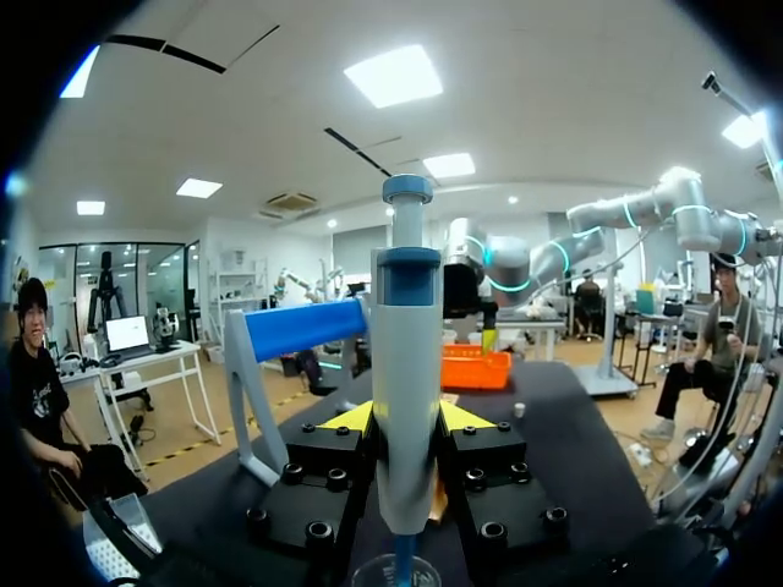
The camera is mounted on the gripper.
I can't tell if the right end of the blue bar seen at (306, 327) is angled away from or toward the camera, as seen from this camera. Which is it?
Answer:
Away
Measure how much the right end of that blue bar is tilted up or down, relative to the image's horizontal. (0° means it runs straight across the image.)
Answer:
11 degrees up
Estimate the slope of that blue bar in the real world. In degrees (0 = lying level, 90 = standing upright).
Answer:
0 degrees
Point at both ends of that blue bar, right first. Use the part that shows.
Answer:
(364, 315) and (249, 338)
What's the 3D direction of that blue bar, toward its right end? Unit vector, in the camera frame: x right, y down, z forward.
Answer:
(0.50, -0.05, 0.86)
